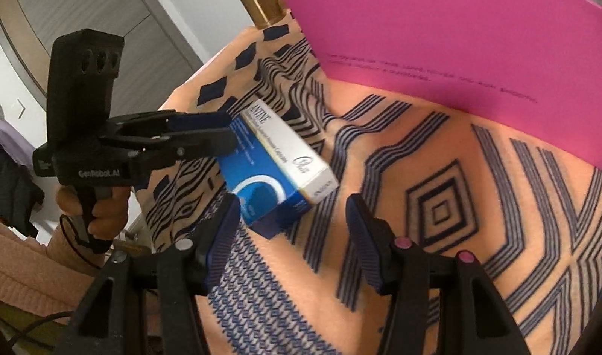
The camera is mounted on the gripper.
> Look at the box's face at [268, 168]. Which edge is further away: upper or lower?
Upper
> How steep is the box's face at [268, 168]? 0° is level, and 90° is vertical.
3 degrees
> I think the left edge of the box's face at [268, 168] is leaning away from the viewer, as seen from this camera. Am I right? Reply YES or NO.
YES
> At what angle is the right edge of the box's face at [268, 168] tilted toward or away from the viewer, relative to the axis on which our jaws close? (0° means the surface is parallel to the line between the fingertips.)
22 degrees toward
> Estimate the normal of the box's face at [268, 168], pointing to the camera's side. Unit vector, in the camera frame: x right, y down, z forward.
x=-0.34, y=-0.51, z=-0.79
